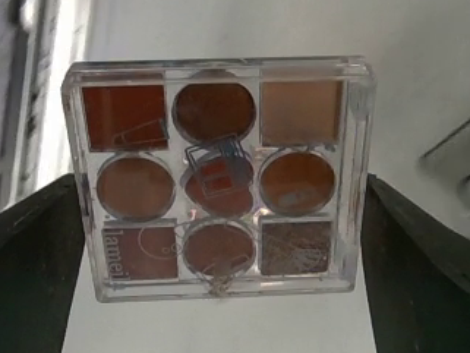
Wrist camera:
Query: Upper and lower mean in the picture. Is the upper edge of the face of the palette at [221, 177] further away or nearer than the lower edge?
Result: Nearer
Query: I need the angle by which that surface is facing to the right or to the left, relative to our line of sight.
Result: Right by 1°
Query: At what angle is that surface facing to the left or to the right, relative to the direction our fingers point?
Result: Right by 4°
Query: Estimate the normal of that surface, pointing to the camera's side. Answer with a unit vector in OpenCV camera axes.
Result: [0.04, 0.46, -0.89]
